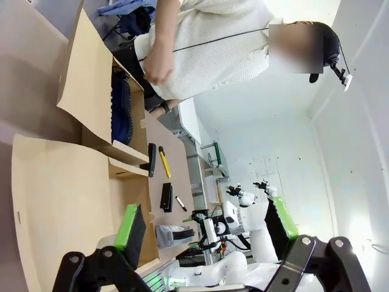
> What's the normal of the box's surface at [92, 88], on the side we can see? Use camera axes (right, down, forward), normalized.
(0.99, -0.14, 0.01)
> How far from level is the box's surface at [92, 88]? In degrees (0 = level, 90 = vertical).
13 deg
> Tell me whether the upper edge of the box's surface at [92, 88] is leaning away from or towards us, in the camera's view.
away
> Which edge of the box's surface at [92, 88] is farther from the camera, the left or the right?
right
